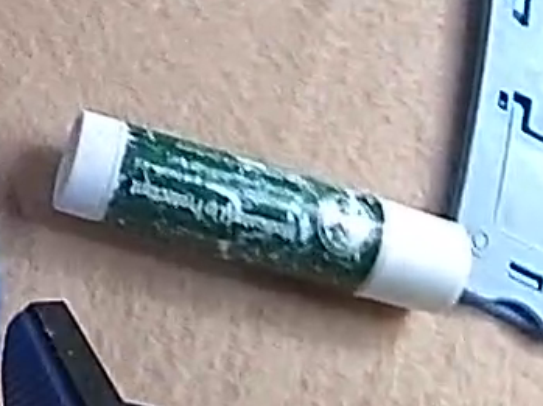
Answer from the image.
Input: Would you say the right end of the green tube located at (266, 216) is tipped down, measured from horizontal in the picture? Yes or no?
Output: Yes.
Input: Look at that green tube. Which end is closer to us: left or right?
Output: Left.
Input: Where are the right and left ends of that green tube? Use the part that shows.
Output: (468, 276) and (60, 155)
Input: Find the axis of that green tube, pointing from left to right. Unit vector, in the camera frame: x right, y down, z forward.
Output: [0.90, 0.27, 0.34]
